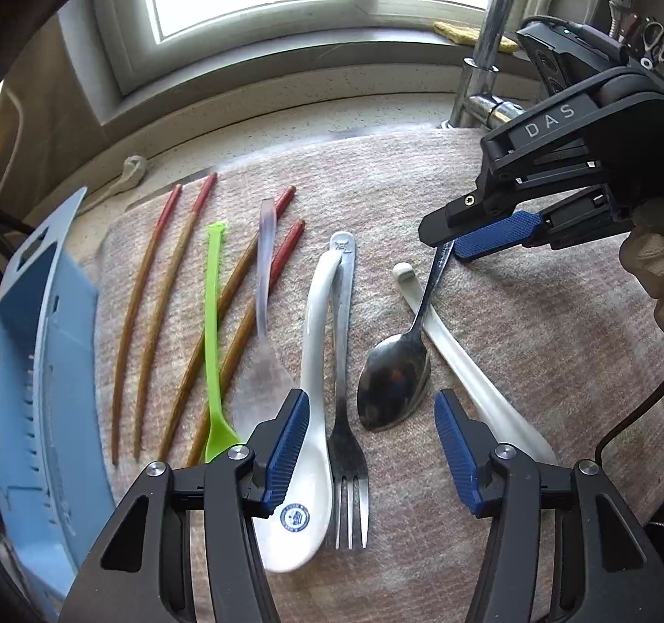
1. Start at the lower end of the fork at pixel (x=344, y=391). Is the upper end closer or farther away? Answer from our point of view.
Farther away.
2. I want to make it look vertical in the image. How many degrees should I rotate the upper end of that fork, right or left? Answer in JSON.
{"turn": "right", "degrees": 2}
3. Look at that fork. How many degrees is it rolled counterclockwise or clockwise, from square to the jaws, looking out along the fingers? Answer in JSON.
{"direction": "counterclockwise", "degrees": 4}
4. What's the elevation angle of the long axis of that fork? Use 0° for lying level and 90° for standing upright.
0 degrees.
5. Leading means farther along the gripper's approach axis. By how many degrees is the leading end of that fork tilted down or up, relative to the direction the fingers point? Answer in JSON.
{"direction": "up", "degrees": 52}
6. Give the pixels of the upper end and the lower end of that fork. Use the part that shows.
(x=341, y=231) and (x=353, y=549)
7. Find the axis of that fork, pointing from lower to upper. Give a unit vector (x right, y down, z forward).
[0.00, -0.91, 0.40]
